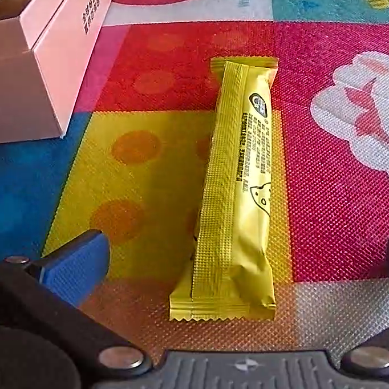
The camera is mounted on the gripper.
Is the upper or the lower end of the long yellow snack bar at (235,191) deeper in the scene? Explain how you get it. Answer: Ends: lower (224,326); upper (247,55)
Axis, upper to lower (right, down, forward): x=-0.13, y=0.82, z=-0.56
Result: upper
